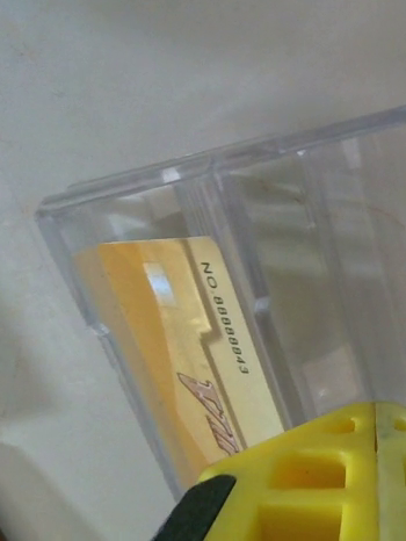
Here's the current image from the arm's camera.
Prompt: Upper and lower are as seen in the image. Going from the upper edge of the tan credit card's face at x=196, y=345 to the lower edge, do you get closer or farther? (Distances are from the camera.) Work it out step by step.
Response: Normal (right, down, forward): (-0.71, 0.40, -0.58)
Result: farther

